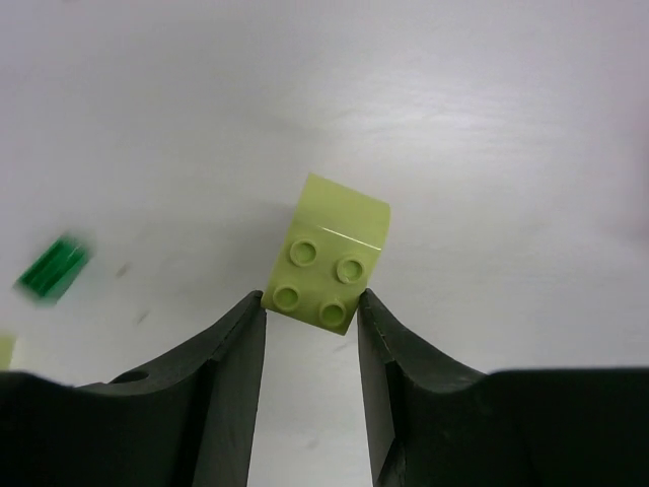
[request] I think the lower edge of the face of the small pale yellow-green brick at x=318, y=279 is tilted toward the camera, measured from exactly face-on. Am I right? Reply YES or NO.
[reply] NO
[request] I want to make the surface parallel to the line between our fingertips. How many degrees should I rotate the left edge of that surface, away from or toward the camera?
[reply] Turn it away from the camera by 4°
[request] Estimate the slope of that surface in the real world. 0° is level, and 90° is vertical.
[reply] 2°
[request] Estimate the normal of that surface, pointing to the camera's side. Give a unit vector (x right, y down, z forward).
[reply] (0.05, 0.15, -0.99)
